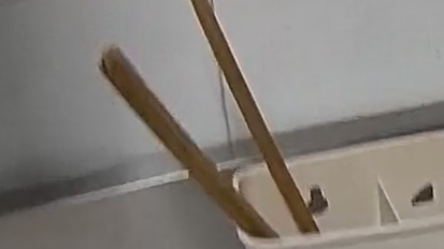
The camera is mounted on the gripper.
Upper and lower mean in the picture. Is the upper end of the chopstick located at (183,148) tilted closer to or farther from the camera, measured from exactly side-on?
Closer
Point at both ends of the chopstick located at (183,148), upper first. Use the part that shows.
(102,51) and (268,242)
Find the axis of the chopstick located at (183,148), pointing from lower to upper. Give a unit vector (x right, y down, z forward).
(-0.52, -0.64, -0.57)
